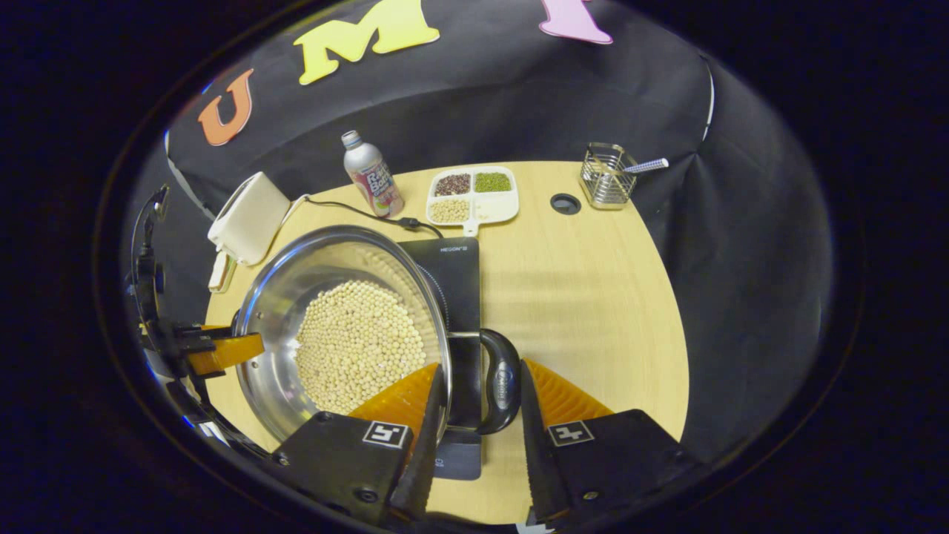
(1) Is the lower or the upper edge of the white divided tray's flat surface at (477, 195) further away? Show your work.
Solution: Normal (right, down, forward): (-0.15, -0.49, -0.86)
Result: Upper.
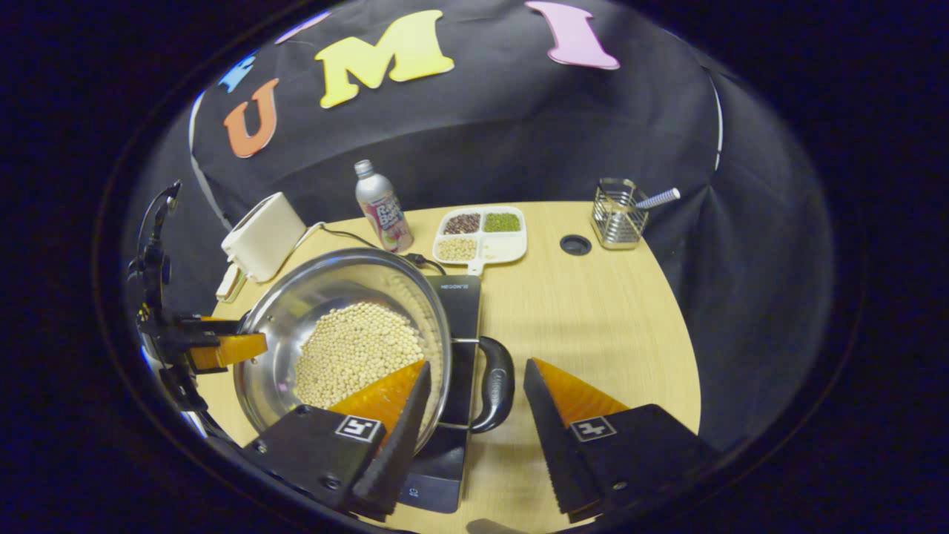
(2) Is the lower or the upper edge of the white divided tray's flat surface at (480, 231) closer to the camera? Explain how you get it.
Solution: Normal (right, down, forward): (-0.17, -0.66, -0.73)
Result: Lower.
